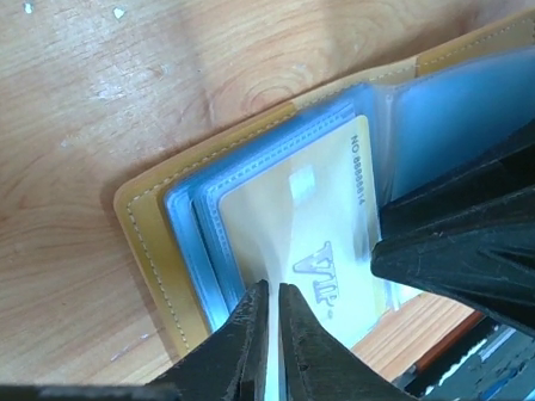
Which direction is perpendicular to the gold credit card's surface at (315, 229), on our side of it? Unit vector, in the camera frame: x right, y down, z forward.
[0.58, 0.33, -0.74]
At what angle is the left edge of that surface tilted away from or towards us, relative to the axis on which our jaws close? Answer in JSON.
{"direction": "towards", "degrees": 36}
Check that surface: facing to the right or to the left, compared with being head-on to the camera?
right
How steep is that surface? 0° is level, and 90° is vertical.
2 degrees
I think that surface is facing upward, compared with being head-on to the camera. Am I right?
no
